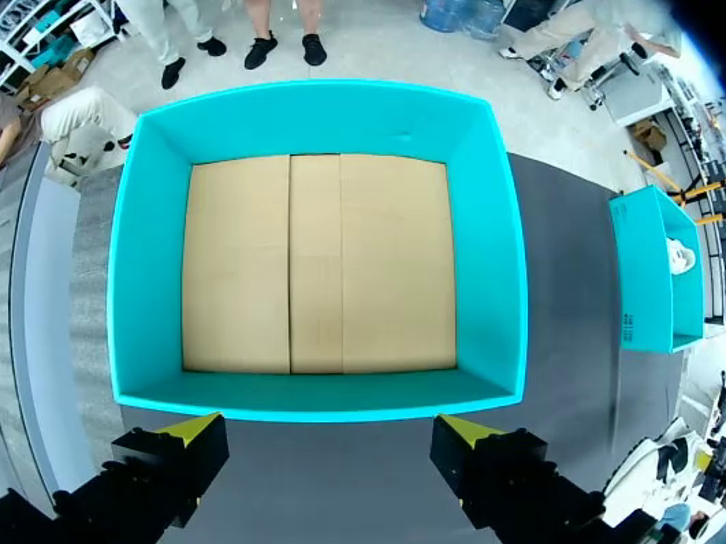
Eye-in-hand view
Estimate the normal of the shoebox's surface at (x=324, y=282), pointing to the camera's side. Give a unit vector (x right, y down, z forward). [0.13, -0.13, -0.98]
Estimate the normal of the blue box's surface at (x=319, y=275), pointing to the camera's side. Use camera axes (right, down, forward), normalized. [0.13, -0.13, -0.98]
